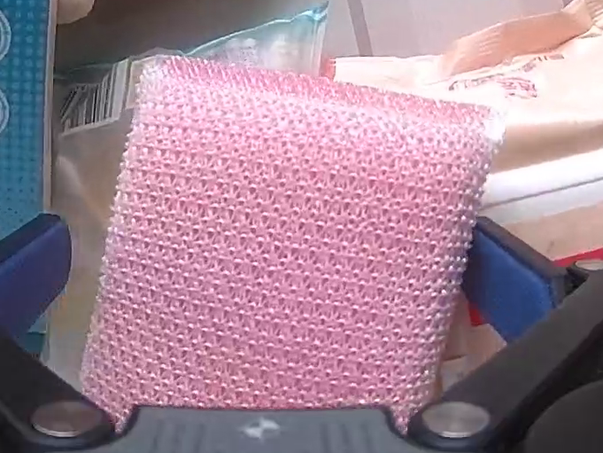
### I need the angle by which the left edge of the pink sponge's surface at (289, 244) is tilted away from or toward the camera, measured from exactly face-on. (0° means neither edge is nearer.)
7 degrees away from the camera

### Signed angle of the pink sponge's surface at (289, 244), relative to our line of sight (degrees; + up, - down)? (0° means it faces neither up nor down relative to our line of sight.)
-6

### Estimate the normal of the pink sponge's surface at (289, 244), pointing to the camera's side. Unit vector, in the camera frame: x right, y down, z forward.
x=-0.11, y=0.07, z=-0.99

